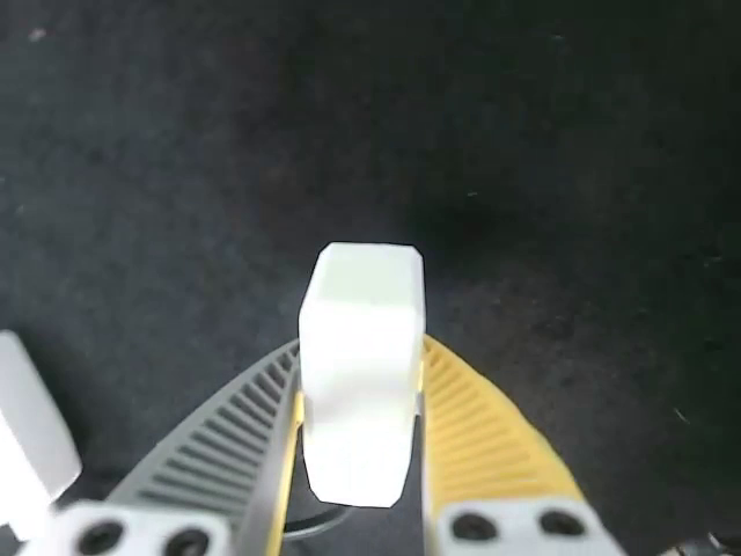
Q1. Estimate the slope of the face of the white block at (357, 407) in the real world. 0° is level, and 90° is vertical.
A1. 10°.

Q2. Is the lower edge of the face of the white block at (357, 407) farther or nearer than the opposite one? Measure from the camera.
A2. Farther.

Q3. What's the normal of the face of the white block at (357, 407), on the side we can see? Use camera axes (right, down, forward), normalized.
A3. [-0.06, 0.51, -0.86]

